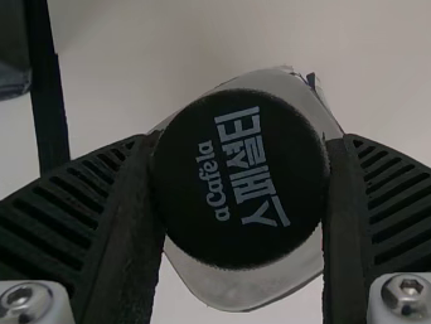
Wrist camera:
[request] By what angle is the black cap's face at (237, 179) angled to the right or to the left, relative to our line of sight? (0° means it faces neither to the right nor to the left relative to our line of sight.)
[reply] 8° to the left.
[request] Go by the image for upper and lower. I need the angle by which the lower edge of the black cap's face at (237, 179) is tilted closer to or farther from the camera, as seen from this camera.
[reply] 7° farther from the camera.
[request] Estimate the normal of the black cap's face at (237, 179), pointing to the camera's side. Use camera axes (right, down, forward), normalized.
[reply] [-0.19, 0.08, -0.98]
